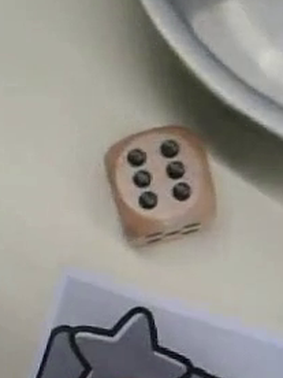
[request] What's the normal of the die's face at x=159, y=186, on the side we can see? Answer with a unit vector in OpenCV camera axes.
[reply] (0.03, -0.22, -0.97)
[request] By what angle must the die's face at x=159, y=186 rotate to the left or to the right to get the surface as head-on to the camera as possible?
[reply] turn it 3 degrees left
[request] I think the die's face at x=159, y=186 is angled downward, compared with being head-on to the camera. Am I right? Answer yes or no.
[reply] no
